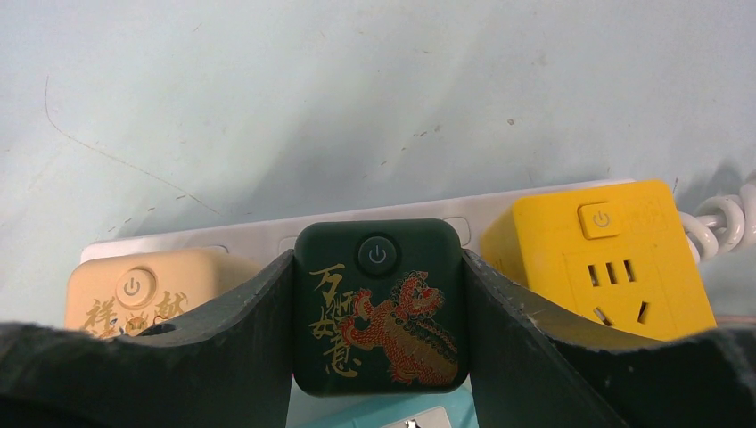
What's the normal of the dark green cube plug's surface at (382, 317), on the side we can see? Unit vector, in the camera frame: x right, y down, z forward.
(-0.03, -0.20, -0.98)

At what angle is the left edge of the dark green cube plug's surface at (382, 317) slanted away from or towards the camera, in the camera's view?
1 degree away

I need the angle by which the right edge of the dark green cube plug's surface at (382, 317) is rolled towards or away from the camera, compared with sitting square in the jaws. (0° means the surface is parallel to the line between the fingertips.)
1 degree towards

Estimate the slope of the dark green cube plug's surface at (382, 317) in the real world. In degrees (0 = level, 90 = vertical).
3 degrees

